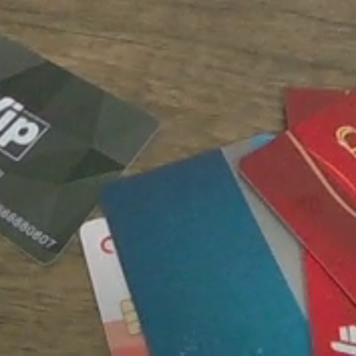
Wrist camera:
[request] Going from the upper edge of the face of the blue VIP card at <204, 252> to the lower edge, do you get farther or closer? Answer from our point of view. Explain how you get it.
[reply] Normal (right, down, forward): x=-0.01, y=-0.56, z=-0.83
Result: Closer
